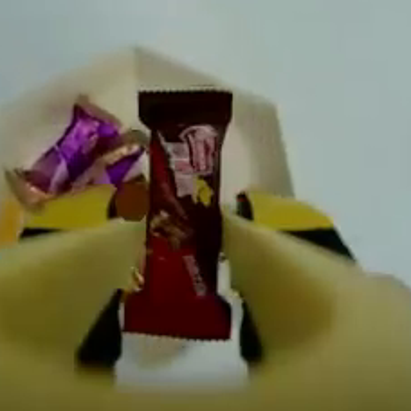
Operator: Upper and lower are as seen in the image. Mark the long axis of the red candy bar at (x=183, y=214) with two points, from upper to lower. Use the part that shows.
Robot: (x=190, y=88) and (x=175, y=339)
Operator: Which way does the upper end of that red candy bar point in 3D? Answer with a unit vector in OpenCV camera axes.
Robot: (0.04, -1.00, 0.09)
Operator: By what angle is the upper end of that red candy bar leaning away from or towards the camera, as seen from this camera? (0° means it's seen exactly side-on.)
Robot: away from the camera by 4°
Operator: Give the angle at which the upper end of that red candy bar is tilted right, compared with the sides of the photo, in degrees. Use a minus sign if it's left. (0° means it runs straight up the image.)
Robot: 4
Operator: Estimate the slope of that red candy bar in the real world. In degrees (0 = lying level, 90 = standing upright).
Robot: 6°
